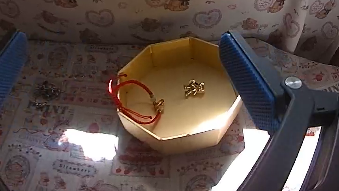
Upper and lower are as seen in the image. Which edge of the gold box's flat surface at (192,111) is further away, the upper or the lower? The upper edge
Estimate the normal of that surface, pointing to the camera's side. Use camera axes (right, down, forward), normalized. x=-0.07, y=-0.52, z=-0.85
